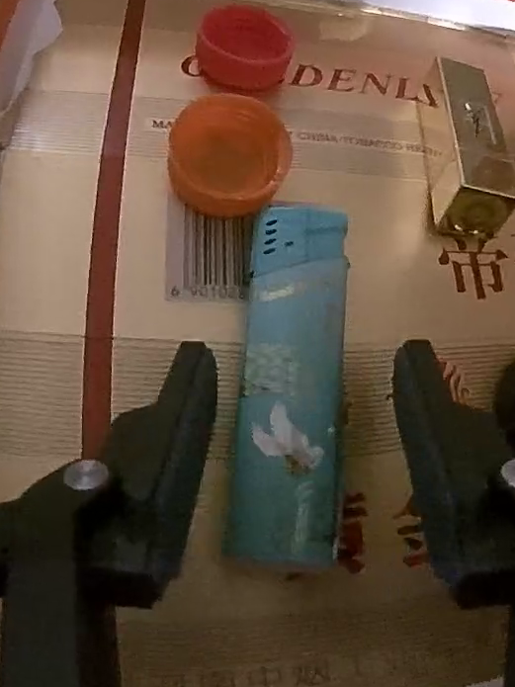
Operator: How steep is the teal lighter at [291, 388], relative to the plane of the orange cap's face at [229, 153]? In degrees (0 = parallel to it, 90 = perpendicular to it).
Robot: 11 degrees
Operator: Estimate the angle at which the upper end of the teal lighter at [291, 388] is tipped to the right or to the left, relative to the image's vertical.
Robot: 3 degrees right
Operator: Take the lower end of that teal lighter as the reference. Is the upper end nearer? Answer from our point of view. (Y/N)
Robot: N
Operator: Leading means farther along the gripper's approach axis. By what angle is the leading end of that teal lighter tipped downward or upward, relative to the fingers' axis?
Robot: 43 degrees up
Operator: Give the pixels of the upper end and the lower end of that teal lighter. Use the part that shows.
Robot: [301, 205] and [282, 568]
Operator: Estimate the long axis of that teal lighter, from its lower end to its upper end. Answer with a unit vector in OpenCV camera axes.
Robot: x=0.08, y=-0.95, z=0.31
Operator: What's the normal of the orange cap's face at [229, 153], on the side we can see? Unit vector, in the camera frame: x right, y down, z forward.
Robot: x=0.23, y=-0.10, z=-0.97
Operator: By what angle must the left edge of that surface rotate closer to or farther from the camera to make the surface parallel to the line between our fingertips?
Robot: turn it 17 degrees farther from the camera
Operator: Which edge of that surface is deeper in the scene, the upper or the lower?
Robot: upper
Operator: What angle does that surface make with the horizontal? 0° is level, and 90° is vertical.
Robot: 17 degrees
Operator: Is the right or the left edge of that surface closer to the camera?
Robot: left
